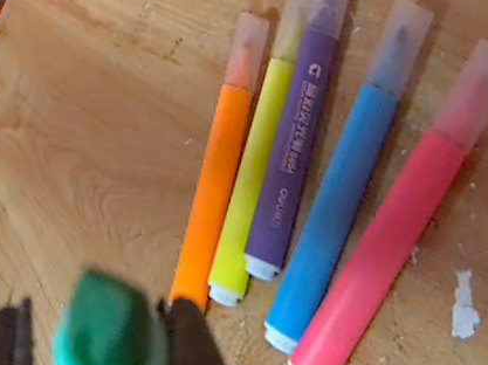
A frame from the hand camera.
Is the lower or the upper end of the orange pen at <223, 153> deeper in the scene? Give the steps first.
Ends: lower <185, 304>; upper <258, 14>
Axis, upper to lower (right, down, forward): (-0.28, 0.95, -0.17)
Result: The upper end.
